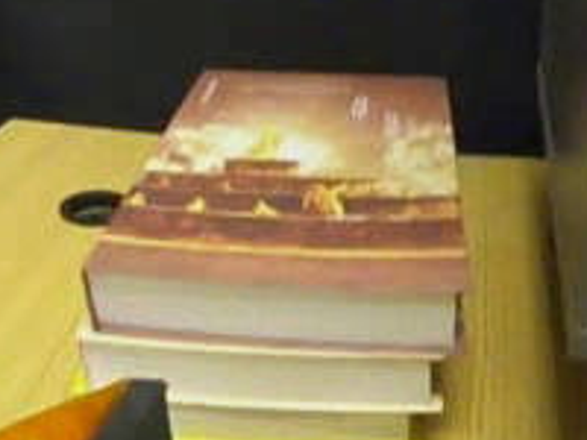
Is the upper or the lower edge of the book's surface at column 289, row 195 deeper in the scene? Upper.
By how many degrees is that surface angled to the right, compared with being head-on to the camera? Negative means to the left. -3
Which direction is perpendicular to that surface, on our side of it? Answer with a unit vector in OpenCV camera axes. [-0.03, -0.83, -0.55]
